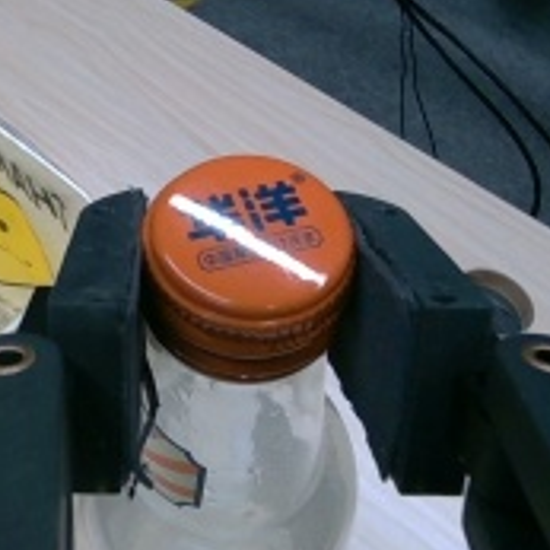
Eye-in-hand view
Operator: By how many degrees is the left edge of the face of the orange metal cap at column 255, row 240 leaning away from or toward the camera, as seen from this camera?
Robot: 7 degrees toward.
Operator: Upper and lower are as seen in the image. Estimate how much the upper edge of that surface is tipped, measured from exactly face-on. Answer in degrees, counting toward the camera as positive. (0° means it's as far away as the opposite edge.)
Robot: -41
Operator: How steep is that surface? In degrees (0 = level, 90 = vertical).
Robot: 4 degrees.
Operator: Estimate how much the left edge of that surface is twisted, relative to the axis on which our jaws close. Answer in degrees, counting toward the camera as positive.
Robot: 0
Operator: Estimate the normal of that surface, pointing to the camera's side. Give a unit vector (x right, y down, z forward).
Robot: x=0.12, y=-0.61, z=-0.78
